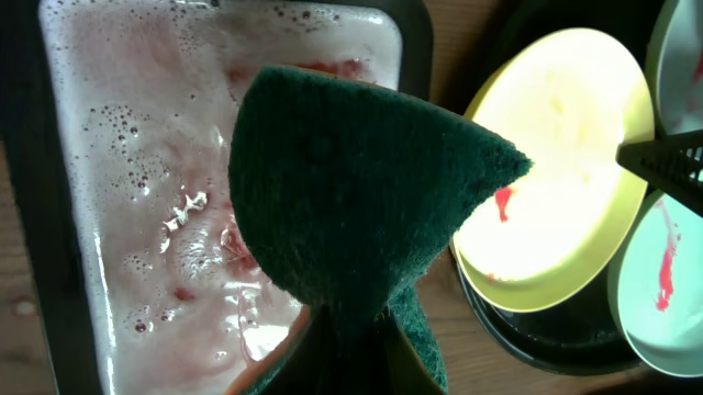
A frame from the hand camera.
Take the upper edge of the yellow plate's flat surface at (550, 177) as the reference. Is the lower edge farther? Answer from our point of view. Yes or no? Yes
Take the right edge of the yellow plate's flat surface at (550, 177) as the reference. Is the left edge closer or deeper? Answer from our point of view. Closer
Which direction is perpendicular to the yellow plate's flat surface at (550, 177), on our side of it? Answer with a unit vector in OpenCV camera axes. [0.25, 0.24, -0.94]
